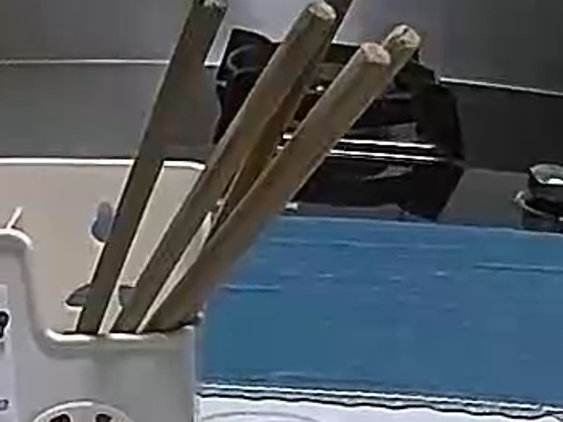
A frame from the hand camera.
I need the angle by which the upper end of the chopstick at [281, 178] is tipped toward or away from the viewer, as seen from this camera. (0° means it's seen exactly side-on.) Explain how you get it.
Ends: upper [408, 26]; lower [155, 334]
Axis, lower to upper (right, down, forward): x=0.51, y=-0.60, z=-0.62
Result: 39 degrees toward
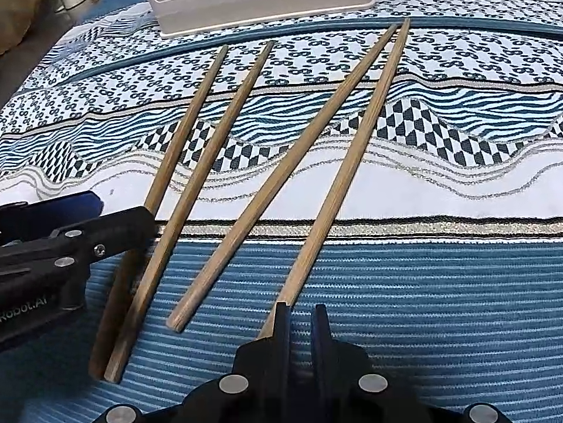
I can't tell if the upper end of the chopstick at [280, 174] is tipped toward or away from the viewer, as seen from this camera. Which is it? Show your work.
Ends: upper [395, 25]; lower [171, 329]
Axis, lower to upper (right, down, forward): x=0.53, y=-0.77, z=0.36
Result: away
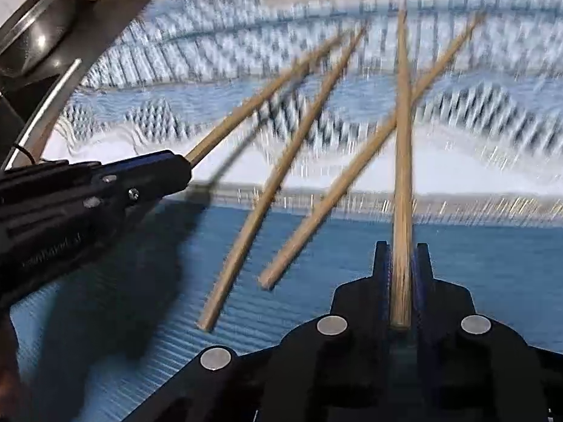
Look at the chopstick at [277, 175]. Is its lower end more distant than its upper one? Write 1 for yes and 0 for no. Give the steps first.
Ends: lower [203, 330]; upper [365, 25]
Axis, upper to lower (right, down, forward): x=-0.42, y=0.85, z=-0.32
Result: 0
